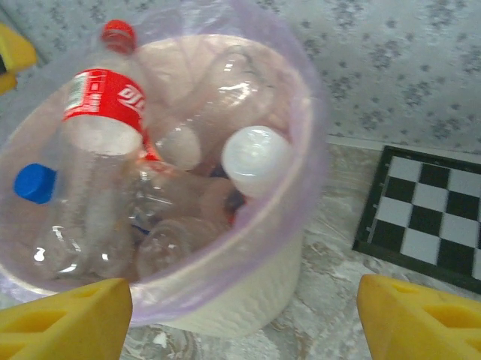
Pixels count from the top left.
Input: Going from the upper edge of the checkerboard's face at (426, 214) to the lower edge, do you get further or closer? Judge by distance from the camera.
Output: Closer
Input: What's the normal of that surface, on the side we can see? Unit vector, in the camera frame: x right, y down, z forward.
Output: (-0.21, -0.57, -0.79)
